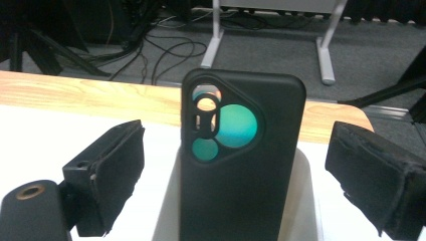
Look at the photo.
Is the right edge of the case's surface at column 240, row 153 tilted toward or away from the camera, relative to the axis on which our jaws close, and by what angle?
Toward the camera by 6 degrees.
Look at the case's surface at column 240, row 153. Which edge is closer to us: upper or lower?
The upper edge.
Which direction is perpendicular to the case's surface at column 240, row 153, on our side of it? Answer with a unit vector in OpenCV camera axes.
[-0.09, 0.24, -0.97]
